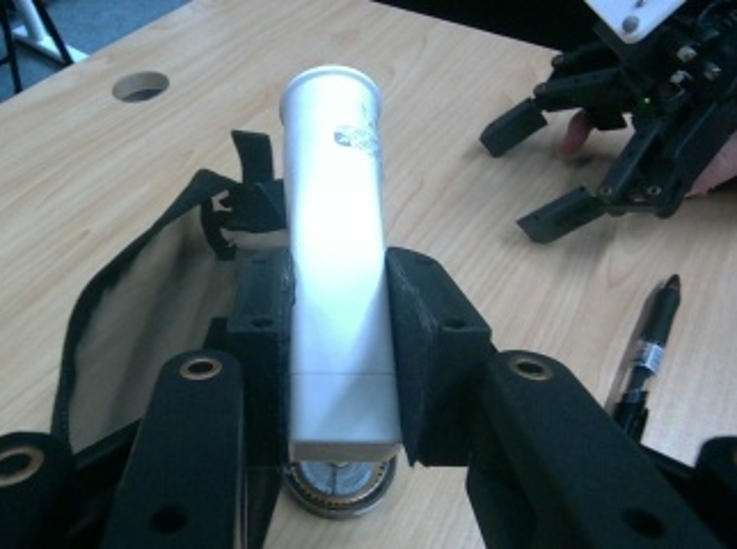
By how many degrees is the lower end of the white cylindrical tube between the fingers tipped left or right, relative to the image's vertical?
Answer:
Right by 2°
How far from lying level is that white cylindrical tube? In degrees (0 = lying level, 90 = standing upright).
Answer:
11°
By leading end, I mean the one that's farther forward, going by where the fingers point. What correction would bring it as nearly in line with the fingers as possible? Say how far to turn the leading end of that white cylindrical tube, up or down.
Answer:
Turn it down by 44°
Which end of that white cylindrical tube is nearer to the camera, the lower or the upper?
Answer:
The lower end
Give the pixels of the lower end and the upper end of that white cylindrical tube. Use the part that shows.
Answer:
(x=341, y=461) and (x=331, y=66)
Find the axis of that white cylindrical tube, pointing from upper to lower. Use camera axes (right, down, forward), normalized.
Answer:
[0.05, 0.89, -0.46]
